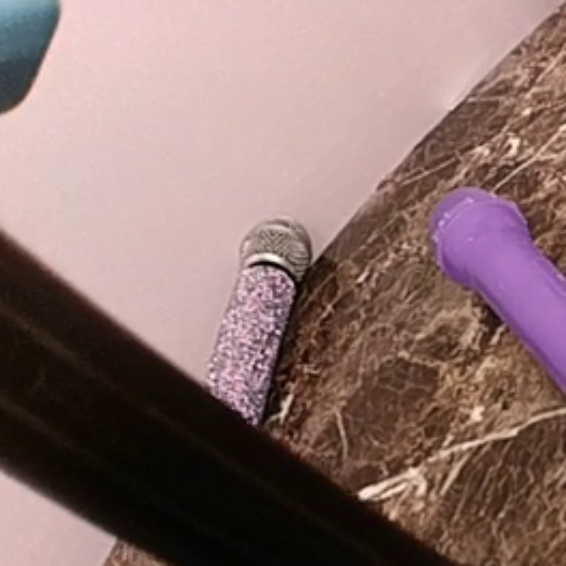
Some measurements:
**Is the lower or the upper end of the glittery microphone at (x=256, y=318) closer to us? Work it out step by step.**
Ends: upper (x=289, y=220); lower (x=229, y=417)
Axis, lower to upper (right, down, forward): x=0.21, y=-0.71, z=0.67
Result: lower

